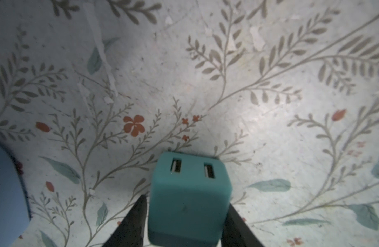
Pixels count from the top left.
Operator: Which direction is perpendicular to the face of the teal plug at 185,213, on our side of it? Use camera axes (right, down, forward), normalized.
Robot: (0.04, 0.24, -0.97)
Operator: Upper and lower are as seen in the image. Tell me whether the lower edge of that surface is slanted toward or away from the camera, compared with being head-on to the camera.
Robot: away
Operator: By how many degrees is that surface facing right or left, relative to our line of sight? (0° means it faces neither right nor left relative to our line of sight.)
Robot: 0°
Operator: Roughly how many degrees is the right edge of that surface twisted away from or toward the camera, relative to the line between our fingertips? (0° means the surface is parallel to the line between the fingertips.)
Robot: 2° toward
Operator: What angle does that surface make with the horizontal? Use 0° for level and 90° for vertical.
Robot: 8°
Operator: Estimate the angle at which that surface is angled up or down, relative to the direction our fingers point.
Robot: 13° up
